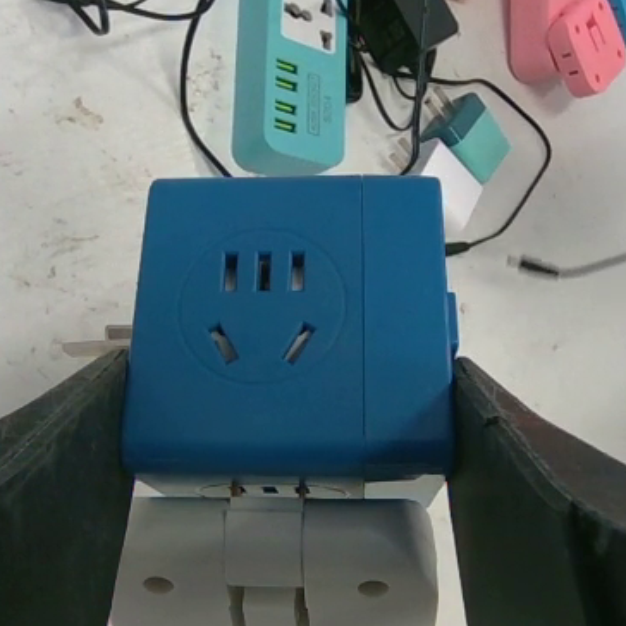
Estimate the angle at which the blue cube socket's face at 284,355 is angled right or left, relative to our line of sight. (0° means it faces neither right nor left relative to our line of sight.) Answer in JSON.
{"direction": "left", "degrees": 5}
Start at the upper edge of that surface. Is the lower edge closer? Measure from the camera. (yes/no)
yes
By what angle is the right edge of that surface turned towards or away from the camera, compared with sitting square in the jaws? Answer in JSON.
{"direction": "towards", "degrees": 2}
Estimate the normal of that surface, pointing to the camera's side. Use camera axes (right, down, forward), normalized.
(-0.04, -0.37, -0.93)
